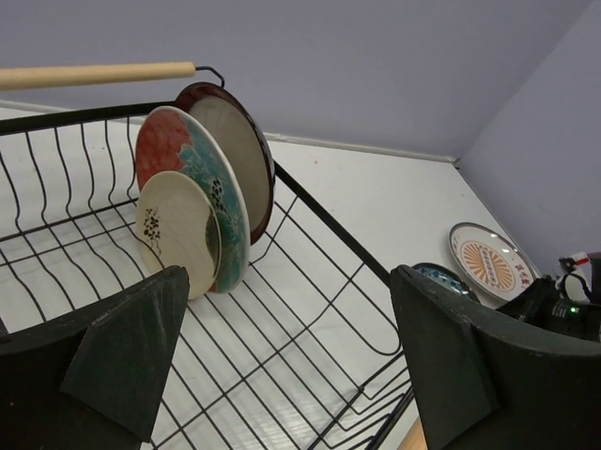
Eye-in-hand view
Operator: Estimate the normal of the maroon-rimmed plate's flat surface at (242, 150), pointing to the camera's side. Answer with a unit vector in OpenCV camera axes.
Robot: [-0.63, 0.27, -0.73]
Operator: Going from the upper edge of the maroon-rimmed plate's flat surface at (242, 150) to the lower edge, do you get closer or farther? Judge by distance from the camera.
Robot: farther
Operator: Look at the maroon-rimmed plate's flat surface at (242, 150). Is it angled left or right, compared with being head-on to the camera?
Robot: left
